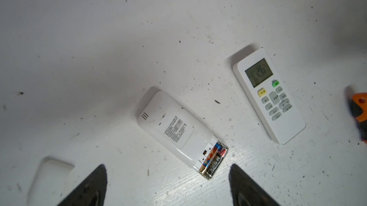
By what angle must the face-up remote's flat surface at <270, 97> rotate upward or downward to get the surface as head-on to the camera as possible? turn it 4° downward
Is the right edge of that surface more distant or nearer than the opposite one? more distant
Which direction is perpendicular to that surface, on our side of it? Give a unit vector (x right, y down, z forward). [0.24, -0.01, -0.97]
